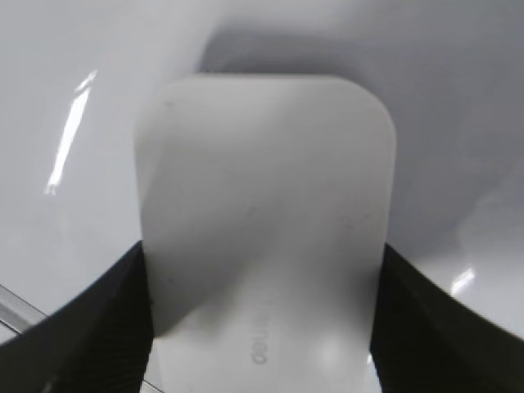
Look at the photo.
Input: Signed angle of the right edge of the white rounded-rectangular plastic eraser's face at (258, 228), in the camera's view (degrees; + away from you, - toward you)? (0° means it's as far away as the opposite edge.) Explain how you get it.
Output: Normal (right, down, forward): [-0.02, 0.29, -0.96]
Result: -2
